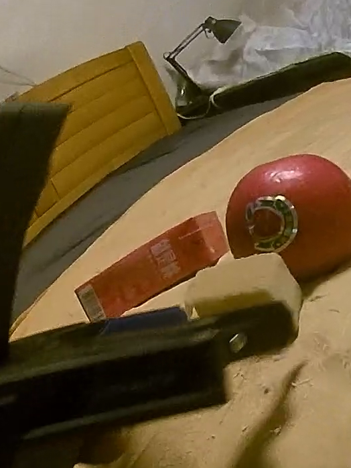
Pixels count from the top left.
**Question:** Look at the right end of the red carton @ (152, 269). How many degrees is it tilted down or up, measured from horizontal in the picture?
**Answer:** 30° up.

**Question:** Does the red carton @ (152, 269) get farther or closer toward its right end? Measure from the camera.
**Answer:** Closer.

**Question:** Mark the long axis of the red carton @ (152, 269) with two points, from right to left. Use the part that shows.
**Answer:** (224, 232) and (84, 311)

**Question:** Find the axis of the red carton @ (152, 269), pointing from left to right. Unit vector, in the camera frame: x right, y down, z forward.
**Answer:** [0.83, -0.39, -0.40]

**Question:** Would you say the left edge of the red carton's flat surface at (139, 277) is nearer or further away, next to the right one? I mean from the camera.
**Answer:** Further away.

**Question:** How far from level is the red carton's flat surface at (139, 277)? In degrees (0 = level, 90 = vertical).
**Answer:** 72°.

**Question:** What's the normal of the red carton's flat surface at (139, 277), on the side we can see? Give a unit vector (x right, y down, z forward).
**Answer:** [-0.39, 0.14, -0.91]

